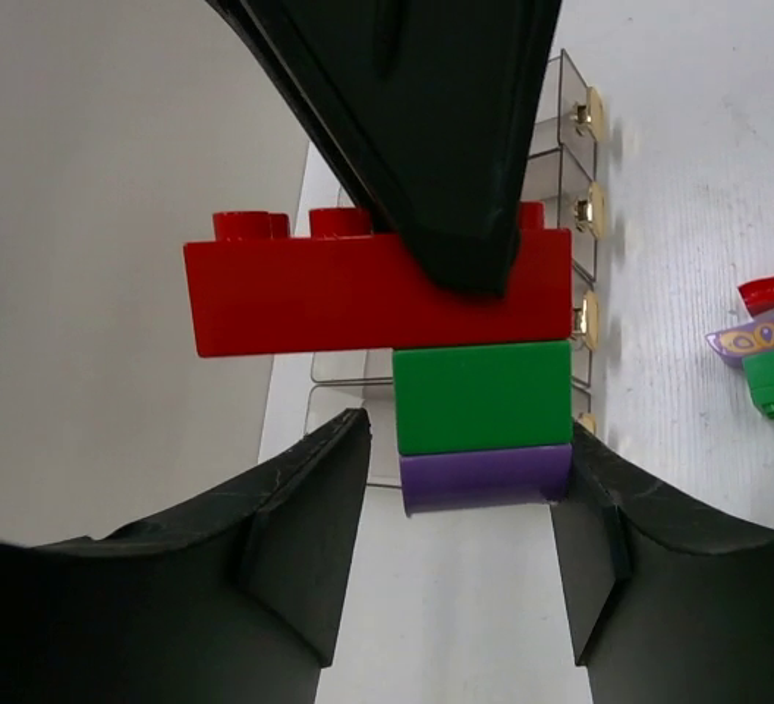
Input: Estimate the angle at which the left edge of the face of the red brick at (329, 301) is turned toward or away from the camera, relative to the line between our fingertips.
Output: 6 degrees toward.
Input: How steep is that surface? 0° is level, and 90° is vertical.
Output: 47 degrees.
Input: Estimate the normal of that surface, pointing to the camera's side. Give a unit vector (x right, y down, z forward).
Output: [-0.05, 0.20, -0.98]
